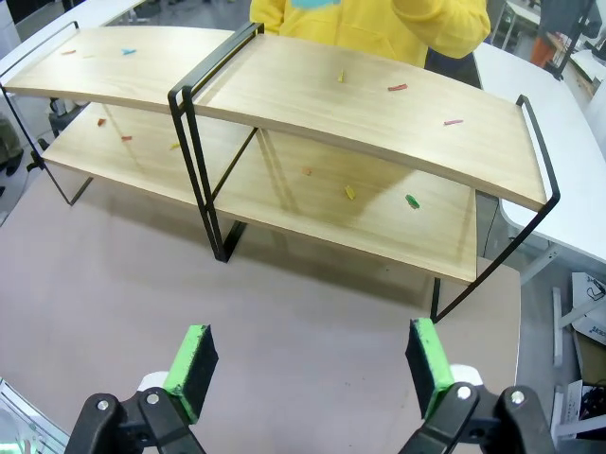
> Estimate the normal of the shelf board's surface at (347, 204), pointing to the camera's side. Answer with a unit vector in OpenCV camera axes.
x=0.05, y=-0.52, z=-0.85
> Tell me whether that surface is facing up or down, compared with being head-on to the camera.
Up.
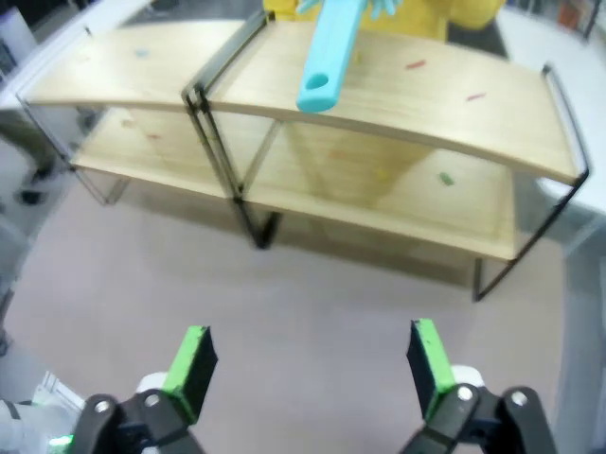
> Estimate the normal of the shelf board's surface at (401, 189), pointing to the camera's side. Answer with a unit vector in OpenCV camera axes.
x=-0.10, y=-0.47, z=-0.88
